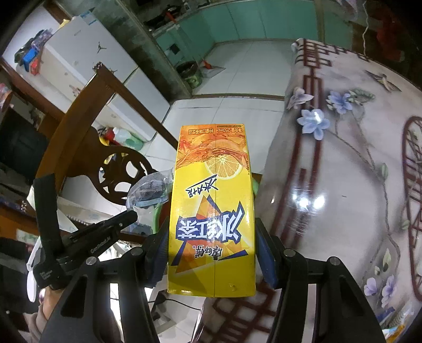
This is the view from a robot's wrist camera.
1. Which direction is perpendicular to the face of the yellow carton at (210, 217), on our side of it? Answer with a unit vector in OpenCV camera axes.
x=-0.09, y=-0.43, z=-0.90
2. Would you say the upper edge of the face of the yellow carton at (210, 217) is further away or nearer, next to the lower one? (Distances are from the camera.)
further away
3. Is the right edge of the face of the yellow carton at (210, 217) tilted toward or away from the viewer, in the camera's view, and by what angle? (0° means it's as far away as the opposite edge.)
toward by 6°
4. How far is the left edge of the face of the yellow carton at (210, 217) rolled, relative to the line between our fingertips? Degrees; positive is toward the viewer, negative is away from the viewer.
-5
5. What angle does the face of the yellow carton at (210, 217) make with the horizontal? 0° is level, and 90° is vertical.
16°
